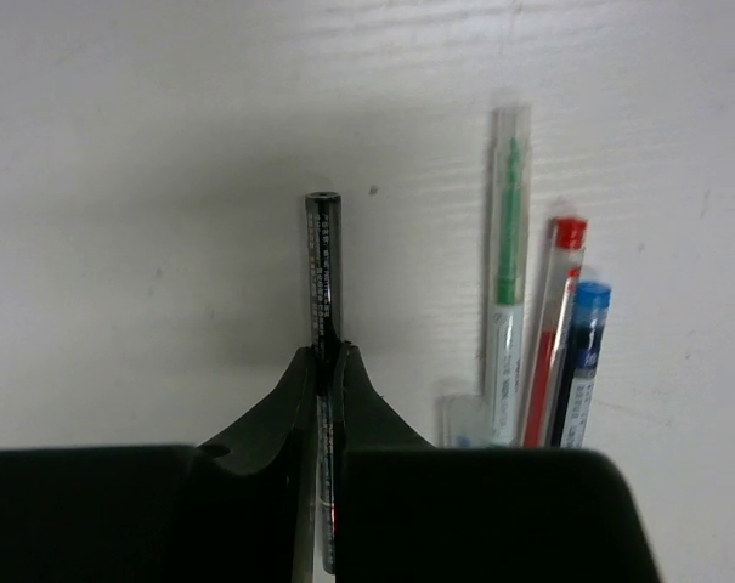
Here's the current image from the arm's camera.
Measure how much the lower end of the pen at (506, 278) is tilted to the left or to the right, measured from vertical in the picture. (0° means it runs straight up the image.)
to the left by 2 degrees

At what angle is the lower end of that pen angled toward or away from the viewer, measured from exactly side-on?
away from the viewer by 20 degrees

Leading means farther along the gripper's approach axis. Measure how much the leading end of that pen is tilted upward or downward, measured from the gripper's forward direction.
upward by 59 degrees

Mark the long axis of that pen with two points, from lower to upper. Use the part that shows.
(499, 444) and (513, 106)

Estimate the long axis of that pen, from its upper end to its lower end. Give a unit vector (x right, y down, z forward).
(0.05, 0.94, 0.32)

